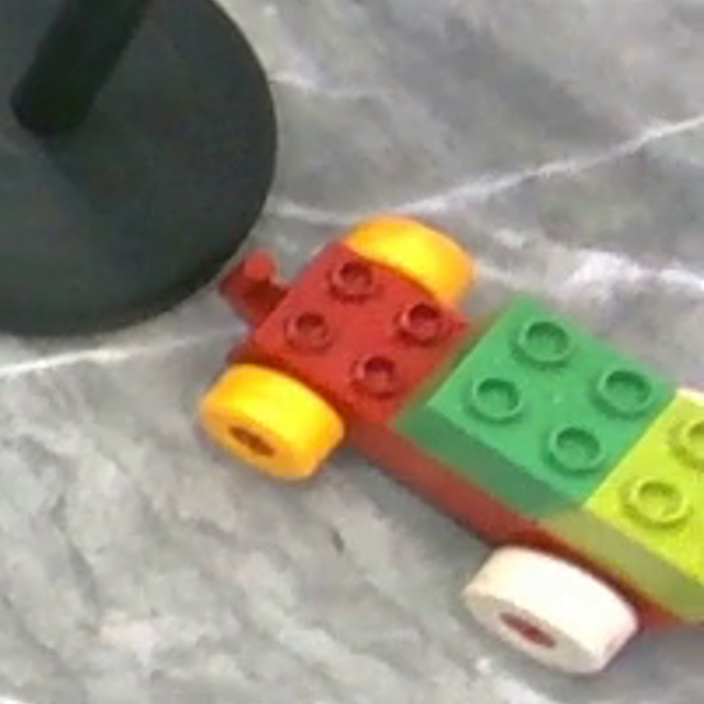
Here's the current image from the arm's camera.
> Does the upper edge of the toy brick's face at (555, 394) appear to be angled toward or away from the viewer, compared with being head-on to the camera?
Away.
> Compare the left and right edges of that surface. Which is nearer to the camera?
Left.
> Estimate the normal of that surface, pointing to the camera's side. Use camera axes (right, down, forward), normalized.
x=0.32, y=-0.29, z=-0.90
